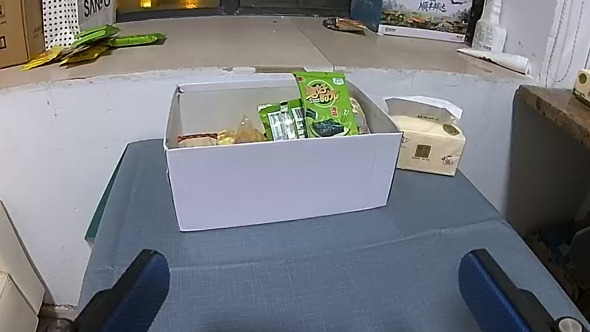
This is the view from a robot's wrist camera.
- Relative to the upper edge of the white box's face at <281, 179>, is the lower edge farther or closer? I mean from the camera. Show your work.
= Normal (right, down, forward): [0.24, 0.55, -0.80]
Result: Farther
